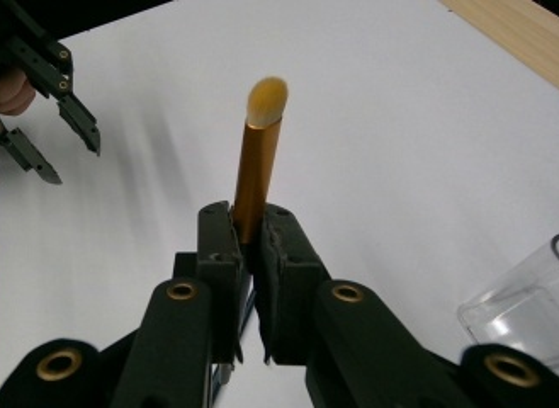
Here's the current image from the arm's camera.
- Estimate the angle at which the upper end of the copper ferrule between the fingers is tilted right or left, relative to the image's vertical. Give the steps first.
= Ends: upper [264, 117]; lower [243, 242]
Result: right by 10 degrees
